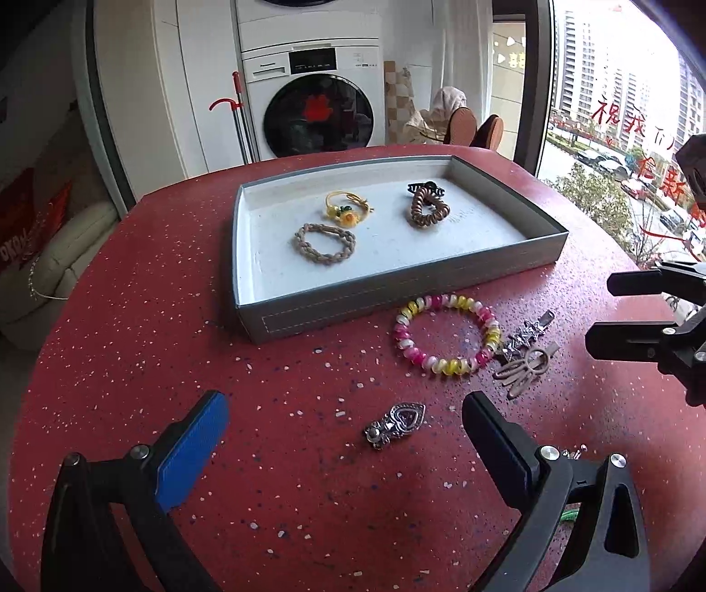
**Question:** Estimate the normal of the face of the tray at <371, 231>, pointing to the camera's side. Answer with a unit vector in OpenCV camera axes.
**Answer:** [-0.05, -0.70, -0.71]

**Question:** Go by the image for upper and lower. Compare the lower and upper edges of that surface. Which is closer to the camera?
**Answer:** the lower edge

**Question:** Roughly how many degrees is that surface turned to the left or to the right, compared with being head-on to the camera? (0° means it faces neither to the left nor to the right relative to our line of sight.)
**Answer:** 1 degree to the left

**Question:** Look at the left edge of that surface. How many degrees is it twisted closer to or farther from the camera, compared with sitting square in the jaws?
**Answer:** 5 degrees farther from the camera

